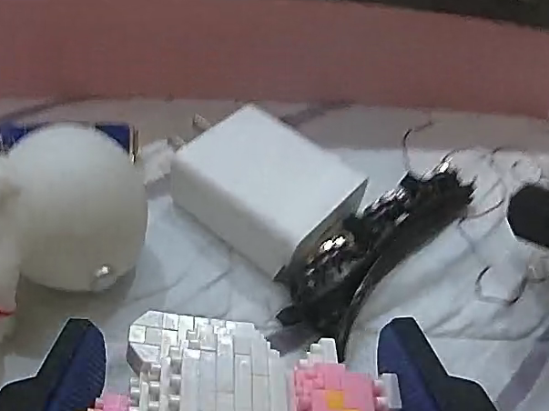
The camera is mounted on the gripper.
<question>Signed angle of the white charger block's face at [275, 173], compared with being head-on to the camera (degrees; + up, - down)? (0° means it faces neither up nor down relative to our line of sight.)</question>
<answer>45</answer>
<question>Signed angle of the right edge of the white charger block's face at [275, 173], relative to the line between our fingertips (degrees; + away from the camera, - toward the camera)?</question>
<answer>4</answer>
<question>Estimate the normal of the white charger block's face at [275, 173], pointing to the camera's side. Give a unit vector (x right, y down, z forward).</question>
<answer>[0.13, -0.66, -0.74]</answer>
